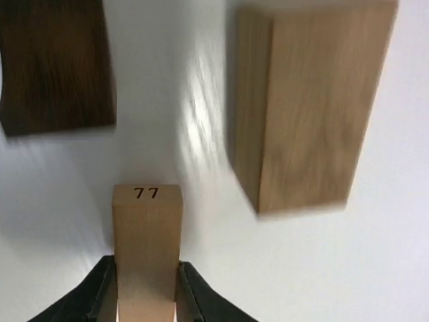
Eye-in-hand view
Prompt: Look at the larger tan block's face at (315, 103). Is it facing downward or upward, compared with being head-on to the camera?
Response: downward

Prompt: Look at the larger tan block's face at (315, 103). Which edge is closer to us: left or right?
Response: the left edge

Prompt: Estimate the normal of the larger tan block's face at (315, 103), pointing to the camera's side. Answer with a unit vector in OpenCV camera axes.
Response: (0.21, 0.44, -0.87)

